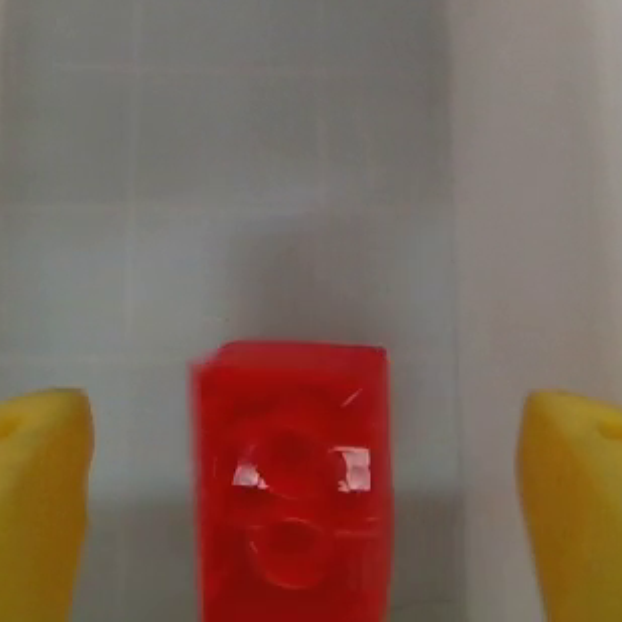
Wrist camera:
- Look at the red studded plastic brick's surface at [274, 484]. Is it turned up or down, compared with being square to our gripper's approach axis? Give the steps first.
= Normal (right, down, forward): [-0.02, 0.06, -1.00]
Fingers: [0.00, -0.63, 0.78]
Result: up
